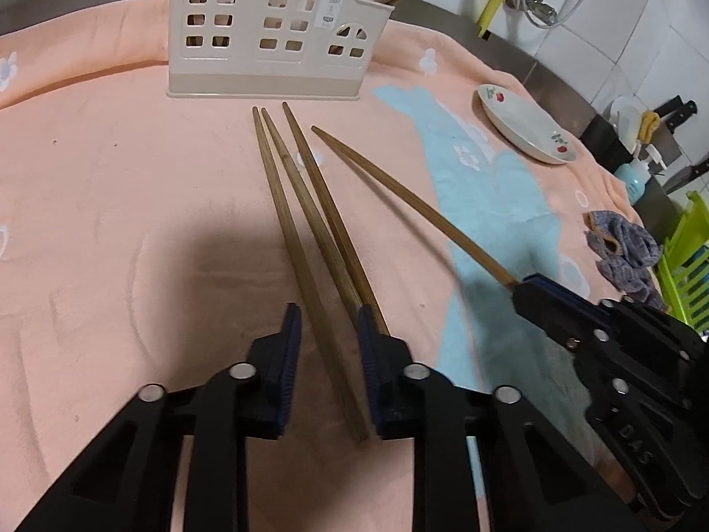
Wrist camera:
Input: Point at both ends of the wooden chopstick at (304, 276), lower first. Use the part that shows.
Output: (362, 441) and (253, 107)
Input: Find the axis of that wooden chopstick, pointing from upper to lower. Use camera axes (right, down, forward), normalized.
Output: [0.36, 0.85, -0.39]
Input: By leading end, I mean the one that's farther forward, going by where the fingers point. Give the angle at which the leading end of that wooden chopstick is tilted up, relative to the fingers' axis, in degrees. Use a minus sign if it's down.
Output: 43
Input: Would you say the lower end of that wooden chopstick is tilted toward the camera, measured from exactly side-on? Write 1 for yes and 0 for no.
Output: 1
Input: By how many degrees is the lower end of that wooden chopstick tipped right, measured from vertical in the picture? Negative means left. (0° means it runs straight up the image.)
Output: 18
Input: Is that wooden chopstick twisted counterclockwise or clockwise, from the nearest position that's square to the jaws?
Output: Counterclockwise.
